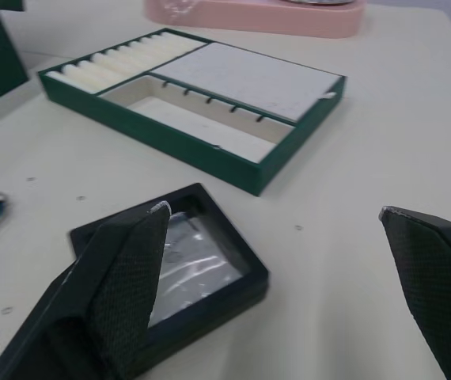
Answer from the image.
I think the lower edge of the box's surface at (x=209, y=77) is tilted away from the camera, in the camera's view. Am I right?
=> No.
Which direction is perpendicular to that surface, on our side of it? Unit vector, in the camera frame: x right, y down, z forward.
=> x=-0.04, y=-0.71, z=-0.71
